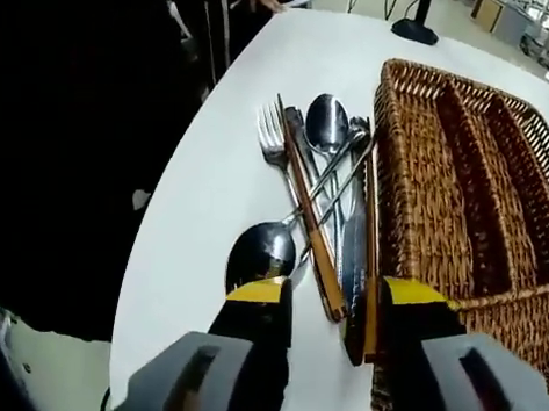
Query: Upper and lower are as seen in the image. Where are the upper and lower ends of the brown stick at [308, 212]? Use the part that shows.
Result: [280, 103] and [341, 320]
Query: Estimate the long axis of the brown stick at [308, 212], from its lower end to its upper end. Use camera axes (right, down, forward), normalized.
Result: [-0.15, -0.82, 0.55]
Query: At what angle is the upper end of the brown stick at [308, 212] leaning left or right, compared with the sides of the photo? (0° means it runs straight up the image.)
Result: 16° left
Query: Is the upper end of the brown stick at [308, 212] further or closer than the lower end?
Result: further
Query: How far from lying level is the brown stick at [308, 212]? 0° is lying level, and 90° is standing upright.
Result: 4°
